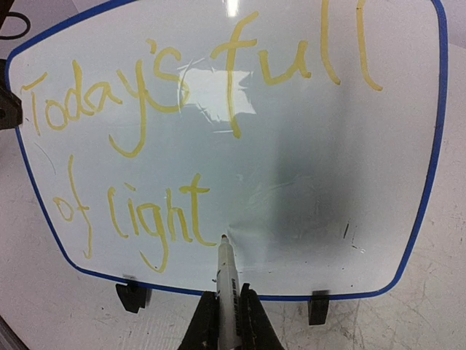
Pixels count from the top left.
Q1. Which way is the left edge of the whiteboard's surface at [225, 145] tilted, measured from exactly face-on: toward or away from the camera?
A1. away

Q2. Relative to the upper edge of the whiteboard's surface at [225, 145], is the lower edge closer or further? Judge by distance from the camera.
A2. further

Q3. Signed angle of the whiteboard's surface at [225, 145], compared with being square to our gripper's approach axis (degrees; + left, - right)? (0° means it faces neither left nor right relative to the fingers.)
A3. 10

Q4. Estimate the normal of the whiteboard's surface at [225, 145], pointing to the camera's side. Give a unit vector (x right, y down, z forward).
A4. x=-0.16, y=0.41, z=-0.90

